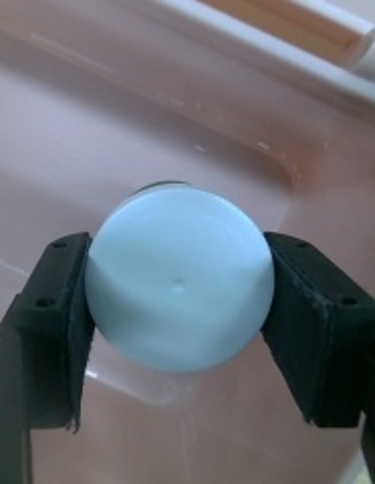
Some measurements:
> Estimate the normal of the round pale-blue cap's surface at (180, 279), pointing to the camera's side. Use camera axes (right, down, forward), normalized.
[0.08, 0.02, -1.00]
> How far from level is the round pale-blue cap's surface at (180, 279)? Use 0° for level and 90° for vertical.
10°
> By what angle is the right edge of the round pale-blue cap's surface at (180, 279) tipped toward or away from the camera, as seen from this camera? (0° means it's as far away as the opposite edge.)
away from the camera by 4°
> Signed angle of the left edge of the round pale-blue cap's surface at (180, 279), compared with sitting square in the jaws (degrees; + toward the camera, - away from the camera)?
-2
